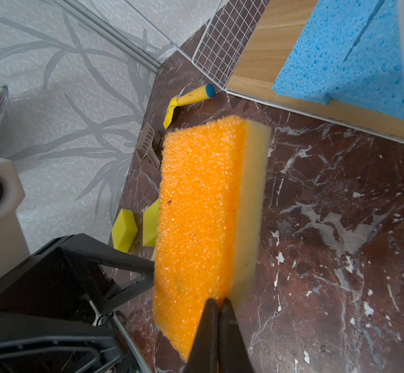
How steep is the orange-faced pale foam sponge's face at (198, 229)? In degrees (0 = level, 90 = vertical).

12 degrees.

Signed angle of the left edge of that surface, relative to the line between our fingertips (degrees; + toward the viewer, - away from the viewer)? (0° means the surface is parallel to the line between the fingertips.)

-50

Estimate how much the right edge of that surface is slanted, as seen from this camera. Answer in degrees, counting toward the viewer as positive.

54

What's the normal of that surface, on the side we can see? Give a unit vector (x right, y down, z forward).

x=-0.80, y=-0.08, z=-0.60

